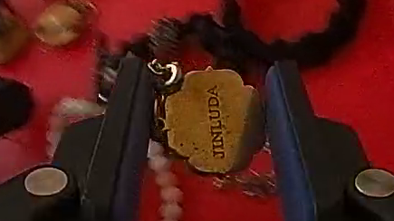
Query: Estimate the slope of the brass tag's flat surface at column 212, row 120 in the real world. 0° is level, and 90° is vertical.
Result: 21 degrees
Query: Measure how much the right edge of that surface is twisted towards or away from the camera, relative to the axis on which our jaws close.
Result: towards the camera by 4 degrees
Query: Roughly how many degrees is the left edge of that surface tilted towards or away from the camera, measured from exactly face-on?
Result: away from the camera by 3 degrees
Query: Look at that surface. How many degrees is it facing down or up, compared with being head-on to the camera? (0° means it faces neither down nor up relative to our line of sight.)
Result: up by 15 degrees
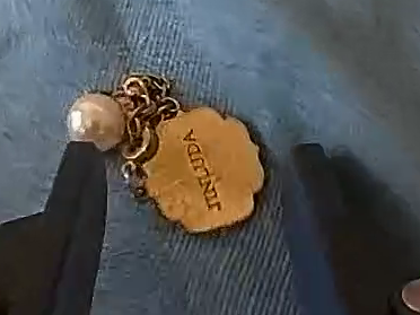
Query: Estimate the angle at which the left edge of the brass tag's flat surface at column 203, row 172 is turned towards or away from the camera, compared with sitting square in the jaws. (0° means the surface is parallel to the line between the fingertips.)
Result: away from the camera by 17 degrees
